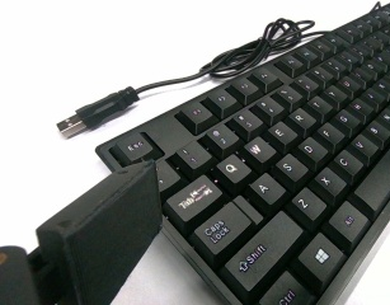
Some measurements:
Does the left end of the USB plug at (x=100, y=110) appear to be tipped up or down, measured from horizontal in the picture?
Down
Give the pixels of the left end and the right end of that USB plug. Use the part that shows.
(x=61, y=132) and (x=135, y=91)
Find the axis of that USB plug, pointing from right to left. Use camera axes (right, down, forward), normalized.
(-0.77, 0.58, -0.25)
